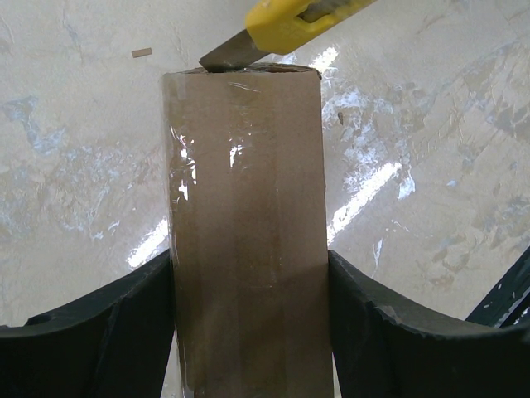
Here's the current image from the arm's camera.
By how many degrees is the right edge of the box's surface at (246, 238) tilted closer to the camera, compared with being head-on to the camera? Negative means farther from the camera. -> -2
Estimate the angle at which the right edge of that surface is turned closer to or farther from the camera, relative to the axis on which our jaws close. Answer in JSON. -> {"direction": "farther", "degrees": 5}
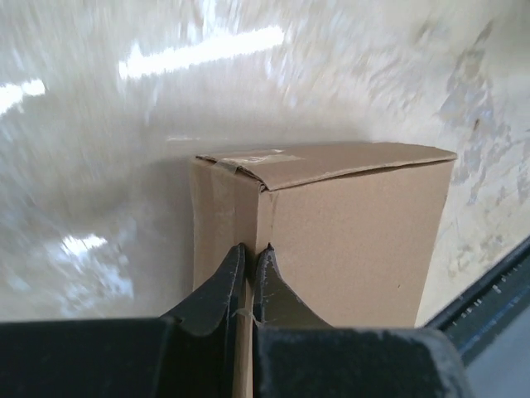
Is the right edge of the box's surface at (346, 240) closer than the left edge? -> no
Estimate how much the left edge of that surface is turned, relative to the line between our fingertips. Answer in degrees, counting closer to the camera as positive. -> 36
